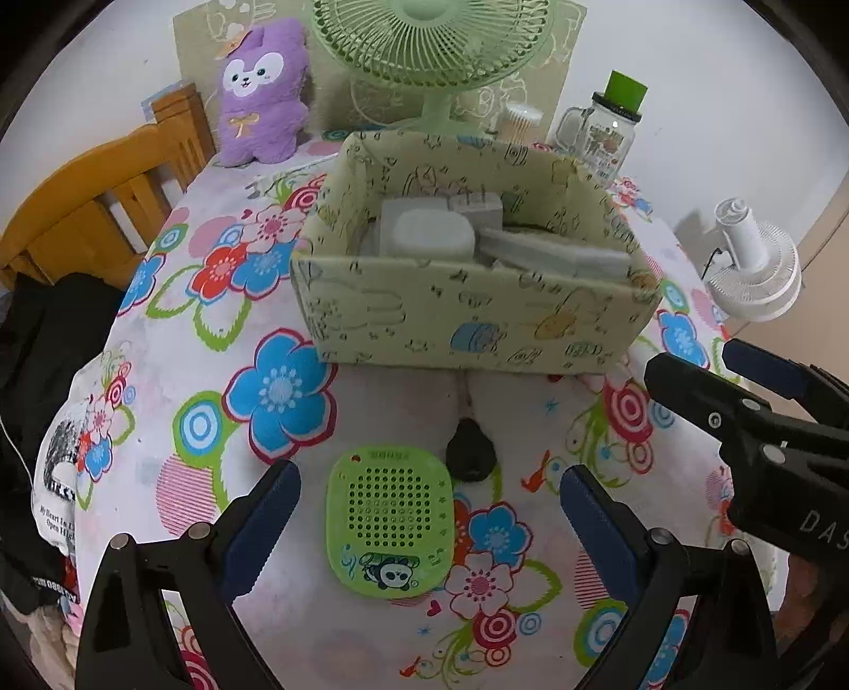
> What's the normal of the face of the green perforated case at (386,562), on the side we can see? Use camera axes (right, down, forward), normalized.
x=0.07, y=-0.52, z=-0.85
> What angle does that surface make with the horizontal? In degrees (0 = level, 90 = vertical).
1 degree
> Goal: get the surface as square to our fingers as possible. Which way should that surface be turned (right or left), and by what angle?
Turn it left by 5 degrees
